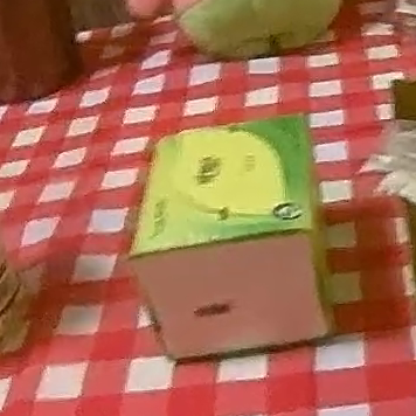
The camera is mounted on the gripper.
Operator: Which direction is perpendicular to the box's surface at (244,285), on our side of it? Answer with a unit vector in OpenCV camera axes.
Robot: (-0.06, 0.55, -0.84)
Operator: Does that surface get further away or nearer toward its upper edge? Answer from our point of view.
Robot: nearer
